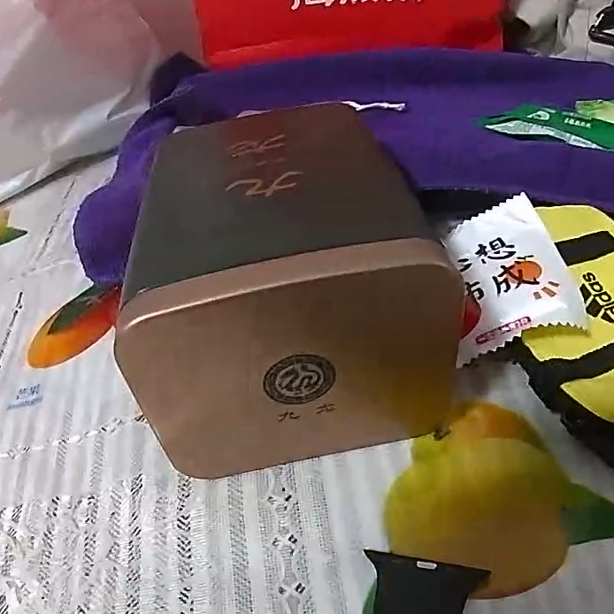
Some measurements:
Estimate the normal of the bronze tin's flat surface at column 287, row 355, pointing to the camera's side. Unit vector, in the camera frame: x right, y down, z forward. x=0.14, y=0.57, z=-0.81
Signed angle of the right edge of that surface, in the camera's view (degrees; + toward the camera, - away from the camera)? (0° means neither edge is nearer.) -9
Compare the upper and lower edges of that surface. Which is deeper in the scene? Lower
